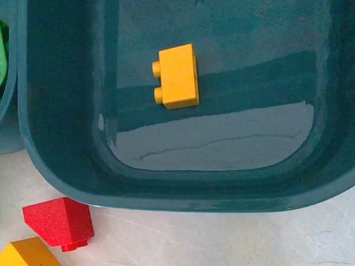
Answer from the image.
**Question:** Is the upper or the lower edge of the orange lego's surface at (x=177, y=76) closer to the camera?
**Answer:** lower

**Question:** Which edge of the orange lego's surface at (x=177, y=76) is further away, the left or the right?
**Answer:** left

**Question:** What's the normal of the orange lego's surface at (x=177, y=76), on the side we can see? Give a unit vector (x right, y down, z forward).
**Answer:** [-0.17, -0.16, -0.97]

